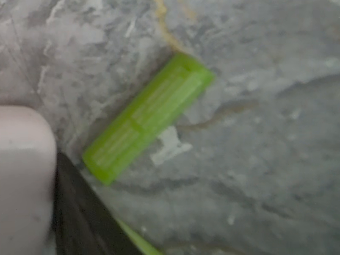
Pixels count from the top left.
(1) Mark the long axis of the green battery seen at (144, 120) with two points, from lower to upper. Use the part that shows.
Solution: (94, 175) and (198, 61)
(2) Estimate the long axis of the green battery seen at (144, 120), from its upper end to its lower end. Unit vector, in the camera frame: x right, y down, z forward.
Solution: [-0.66, 0.75, 0.06]
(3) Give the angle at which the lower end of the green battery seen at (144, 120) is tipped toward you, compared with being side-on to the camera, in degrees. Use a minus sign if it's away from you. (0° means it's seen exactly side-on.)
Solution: -5
